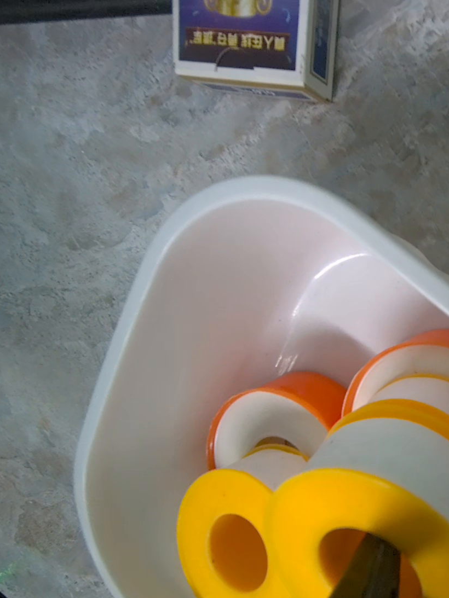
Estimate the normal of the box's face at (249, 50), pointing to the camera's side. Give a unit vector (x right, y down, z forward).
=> (-0.70, 0.15, -0.70)
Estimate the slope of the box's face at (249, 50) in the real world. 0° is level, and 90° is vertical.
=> 1°
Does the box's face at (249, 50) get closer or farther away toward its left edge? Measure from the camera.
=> Farther away
